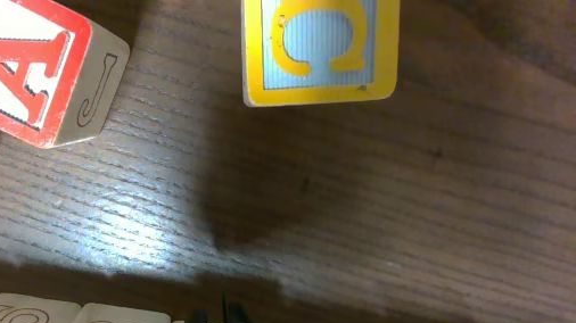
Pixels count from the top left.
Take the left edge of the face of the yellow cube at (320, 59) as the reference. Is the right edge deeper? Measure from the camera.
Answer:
yes
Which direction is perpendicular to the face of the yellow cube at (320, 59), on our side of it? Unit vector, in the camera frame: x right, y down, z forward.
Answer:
(0.14, 0.17, -0.98)
